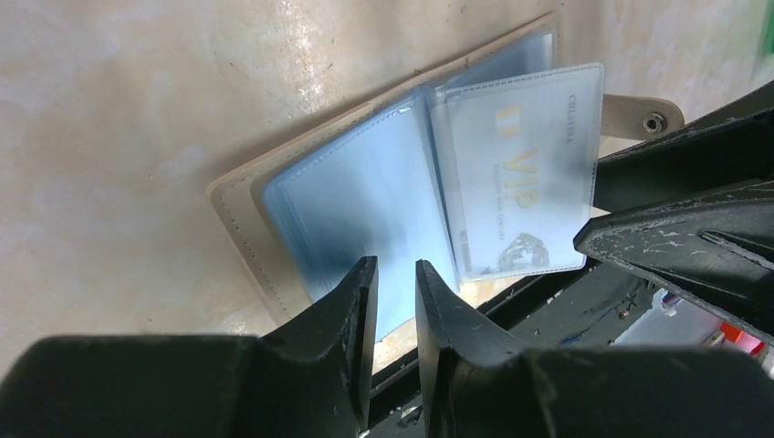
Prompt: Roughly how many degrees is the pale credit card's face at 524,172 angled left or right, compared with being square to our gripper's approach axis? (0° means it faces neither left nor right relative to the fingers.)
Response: 5° left

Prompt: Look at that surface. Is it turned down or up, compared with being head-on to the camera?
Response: Down

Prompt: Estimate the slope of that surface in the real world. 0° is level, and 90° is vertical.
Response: 40°

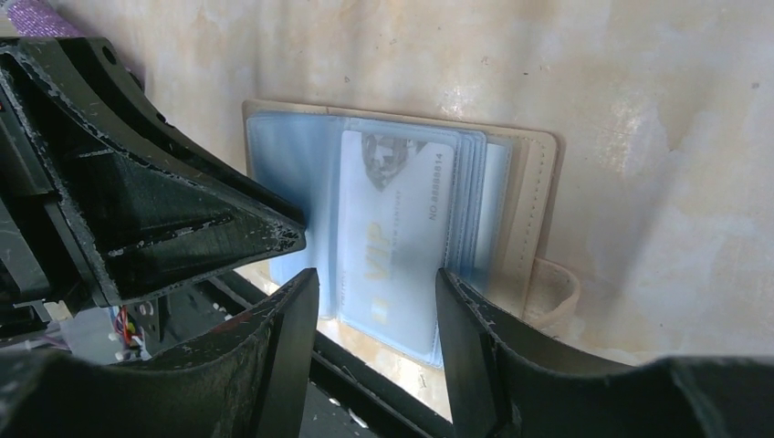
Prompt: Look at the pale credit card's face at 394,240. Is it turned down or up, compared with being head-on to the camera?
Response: Down

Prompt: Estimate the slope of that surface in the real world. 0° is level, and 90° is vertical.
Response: 3°

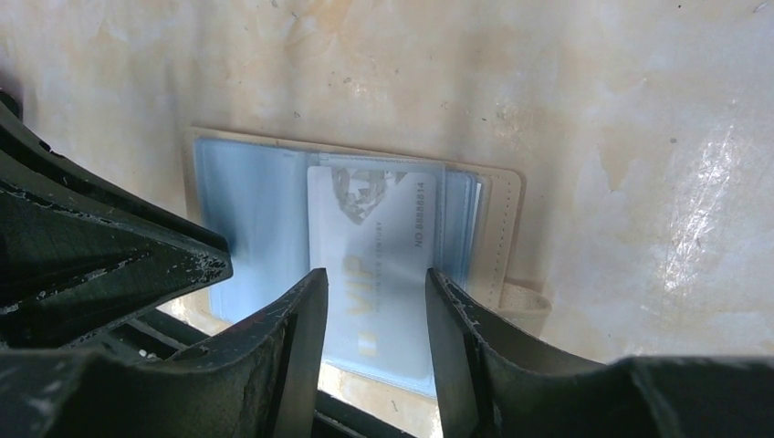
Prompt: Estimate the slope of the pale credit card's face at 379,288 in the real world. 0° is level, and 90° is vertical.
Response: 9°

